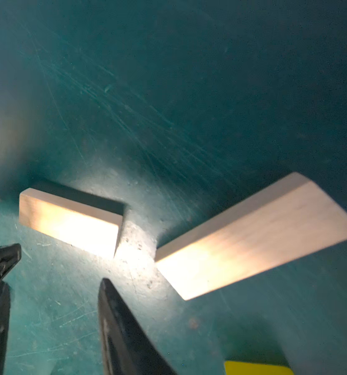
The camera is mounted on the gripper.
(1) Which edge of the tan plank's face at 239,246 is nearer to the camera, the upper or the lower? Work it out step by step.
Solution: Normal (right, down, forward): [0.00, 0.28, -0.96]
Result: The upper edge.
